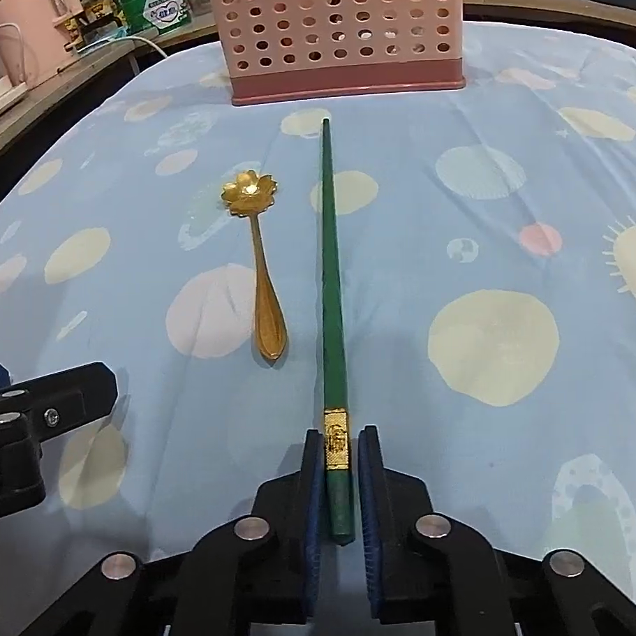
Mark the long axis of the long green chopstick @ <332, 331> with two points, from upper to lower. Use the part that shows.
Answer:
<325, 119> and <341, 544>
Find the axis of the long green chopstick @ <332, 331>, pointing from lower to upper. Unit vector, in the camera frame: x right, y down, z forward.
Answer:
[-0.01, -0.76, 0.65]
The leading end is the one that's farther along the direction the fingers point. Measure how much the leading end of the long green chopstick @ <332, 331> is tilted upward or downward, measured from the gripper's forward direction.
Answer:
up by 38°
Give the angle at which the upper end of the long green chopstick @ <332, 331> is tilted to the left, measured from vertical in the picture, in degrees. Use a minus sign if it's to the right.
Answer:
2
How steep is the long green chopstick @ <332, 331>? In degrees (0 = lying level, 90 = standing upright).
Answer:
1°
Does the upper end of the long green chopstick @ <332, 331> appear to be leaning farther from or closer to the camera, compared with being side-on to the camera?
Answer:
farther
